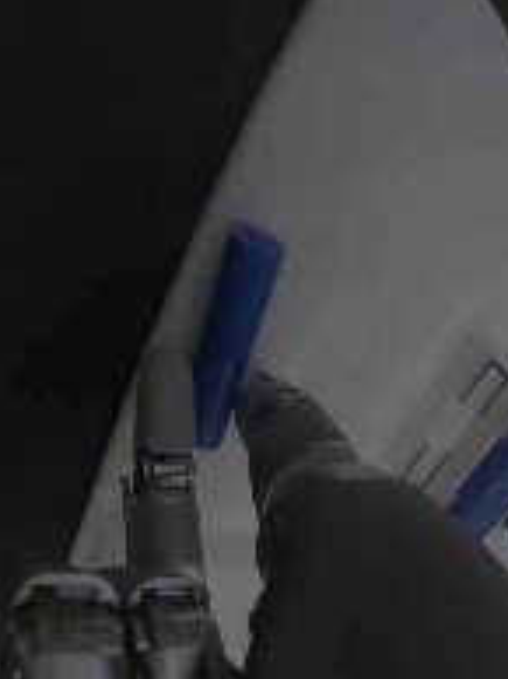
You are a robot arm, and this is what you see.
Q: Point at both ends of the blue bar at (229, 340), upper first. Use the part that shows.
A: (259, 229) and (201, 449)
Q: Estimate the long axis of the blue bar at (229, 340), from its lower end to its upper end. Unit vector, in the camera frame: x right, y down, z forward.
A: (0.31, -0.86, -0.41)
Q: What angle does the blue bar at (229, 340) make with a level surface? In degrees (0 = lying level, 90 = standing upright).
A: 1°
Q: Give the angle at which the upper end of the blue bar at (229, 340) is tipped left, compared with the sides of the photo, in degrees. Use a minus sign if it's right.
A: -15
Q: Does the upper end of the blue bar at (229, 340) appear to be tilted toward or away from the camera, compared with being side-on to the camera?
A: toward the camera
